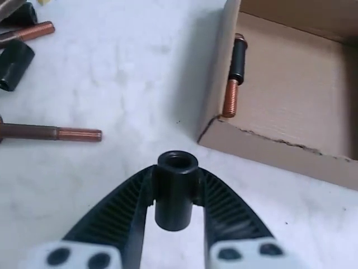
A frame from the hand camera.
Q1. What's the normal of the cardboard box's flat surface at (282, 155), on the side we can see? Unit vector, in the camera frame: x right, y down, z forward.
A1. x=-0.25, y=0.91, z=-0.34

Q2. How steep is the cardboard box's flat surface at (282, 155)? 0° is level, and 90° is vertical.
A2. 88°.

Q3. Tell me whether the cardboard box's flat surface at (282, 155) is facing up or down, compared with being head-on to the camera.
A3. Down.

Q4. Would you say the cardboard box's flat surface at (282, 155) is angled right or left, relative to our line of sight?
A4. Left.

